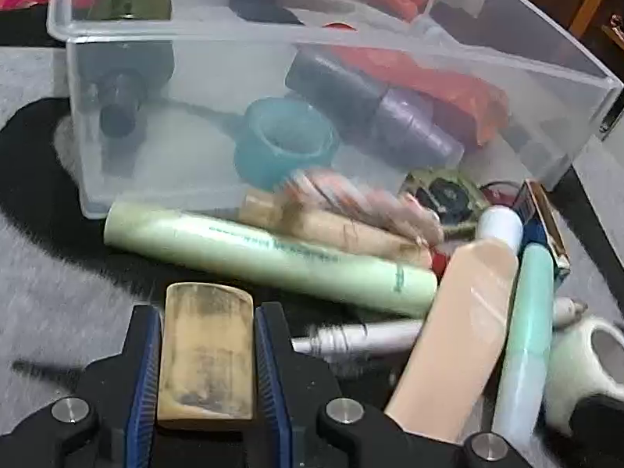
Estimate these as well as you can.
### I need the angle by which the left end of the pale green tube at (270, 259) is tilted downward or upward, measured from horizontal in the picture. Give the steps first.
Ends: left (106, 217); right (434, 297)
Result: 14° up.

